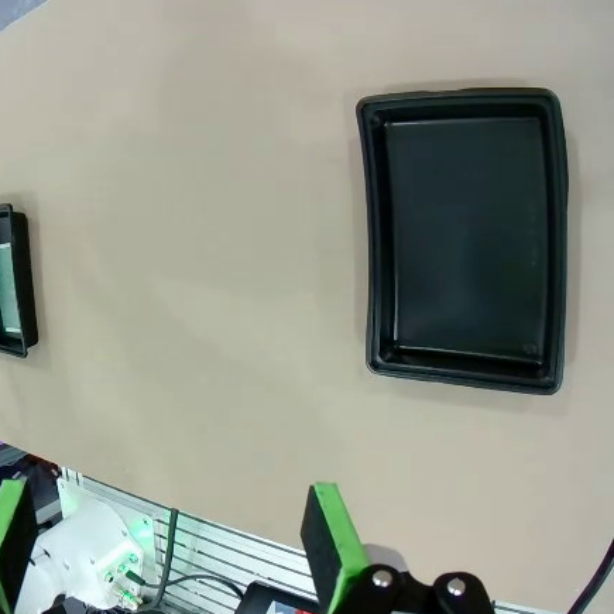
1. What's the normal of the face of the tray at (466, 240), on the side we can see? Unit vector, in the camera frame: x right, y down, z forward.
[-0.40, 0.15, -0.91]
